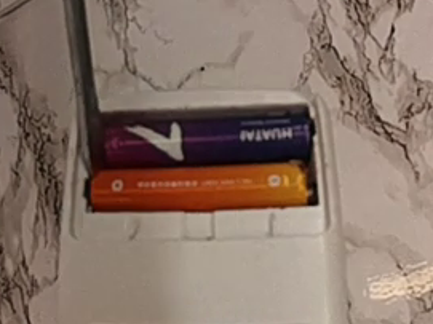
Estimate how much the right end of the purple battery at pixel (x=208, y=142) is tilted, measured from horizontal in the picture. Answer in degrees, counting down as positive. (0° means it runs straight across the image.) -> -2
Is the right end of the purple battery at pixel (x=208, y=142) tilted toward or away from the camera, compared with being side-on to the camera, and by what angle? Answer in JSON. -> {"direction": "toward", "degrees": 4}
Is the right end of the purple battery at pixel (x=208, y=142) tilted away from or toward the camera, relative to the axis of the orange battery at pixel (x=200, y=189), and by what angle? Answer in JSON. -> {"direction": "none", "degrees": 0}
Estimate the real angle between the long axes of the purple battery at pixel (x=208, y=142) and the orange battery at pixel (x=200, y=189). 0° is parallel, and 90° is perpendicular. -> 0°
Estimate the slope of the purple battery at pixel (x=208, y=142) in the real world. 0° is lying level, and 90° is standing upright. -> 13°
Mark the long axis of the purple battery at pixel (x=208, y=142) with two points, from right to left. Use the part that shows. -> (x=313, y=138) and (x=104, y=145)
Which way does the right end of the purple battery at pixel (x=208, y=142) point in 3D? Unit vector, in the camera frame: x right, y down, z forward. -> (1.00, -0.03, -0.06)
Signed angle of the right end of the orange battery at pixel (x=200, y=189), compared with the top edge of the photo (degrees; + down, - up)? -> -2
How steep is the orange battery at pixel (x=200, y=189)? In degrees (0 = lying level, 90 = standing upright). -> 13°
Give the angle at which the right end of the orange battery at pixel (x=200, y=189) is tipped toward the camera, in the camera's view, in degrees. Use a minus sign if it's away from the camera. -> 5
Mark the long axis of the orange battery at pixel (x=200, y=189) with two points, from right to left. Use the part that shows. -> (x=308, y=185) and (x=91, y=190)
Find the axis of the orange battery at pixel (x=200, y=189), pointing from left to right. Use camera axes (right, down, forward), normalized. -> (1.00, -0.03, -0.06)
